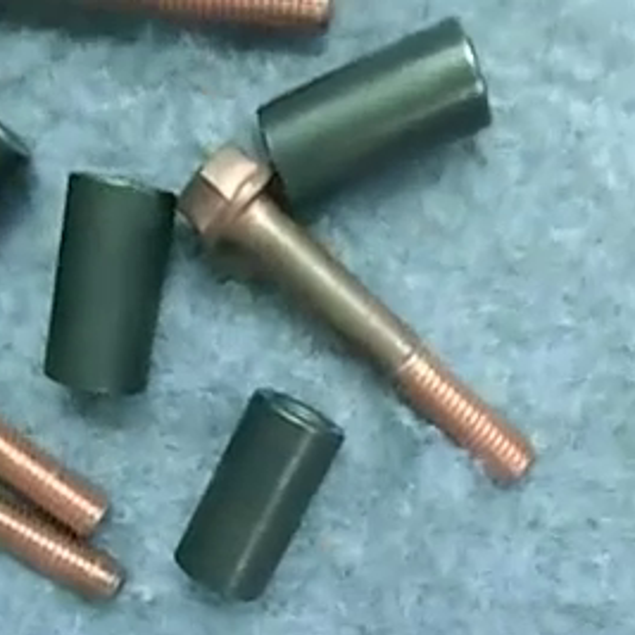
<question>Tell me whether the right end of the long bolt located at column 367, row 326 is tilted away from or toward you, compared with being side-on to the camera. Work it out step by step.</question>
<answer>Ends: right column 525, row 472; left column 200, row 171
Axis, left to right (right, down, forward): (0.74, 0.66, 0.10)
Result: away from me</answer>
